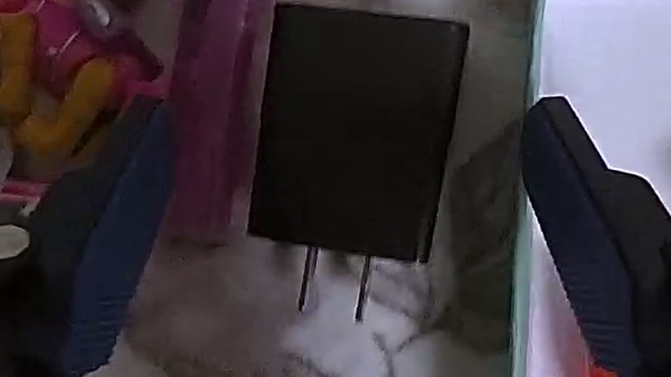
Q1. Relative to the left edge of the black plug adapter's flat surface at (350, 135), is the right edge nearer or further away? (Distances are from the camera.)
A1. nearer

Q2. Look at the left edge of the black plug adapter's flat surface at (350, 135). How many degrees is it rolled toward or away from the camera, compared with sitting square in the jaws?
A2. 9 deg away

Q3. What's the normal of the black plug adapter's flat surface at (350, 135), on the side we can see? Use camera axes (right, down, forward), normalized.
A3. [-0.17, 0.03, -0.99]

